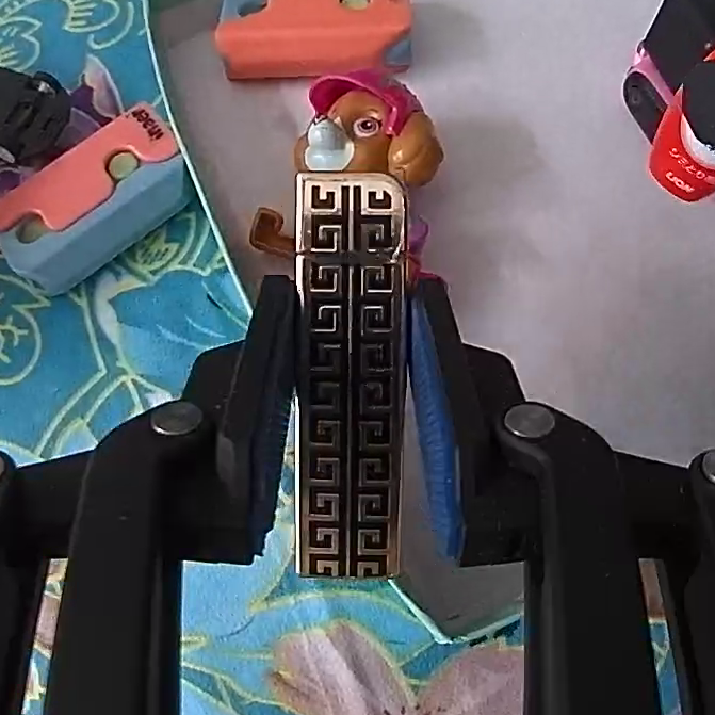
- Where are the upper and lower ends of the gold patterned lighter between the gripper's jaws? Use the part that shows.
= column 355, row 171 and column 348, row 579
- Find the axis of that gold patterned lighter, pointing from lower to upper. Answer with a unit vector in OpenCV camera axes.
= [0.01, -1.00, 0.00]
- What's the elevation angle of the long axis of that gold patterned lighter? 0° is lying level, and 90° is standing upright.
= 15°
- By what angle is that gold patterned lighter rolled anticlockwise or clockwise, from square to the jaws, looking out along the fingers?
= Clockwise by 1°
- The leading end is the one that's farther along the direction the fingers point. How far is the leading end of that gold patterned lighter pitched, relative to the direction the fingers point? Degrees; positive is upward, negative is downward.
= 54
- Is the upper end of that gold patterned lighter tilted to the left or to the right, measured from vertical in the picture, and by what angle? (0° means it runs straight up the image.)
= To the right by 1°
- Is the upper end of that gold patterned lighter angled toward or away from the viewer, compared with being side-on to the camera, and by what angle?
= Toward the viewer by 2°
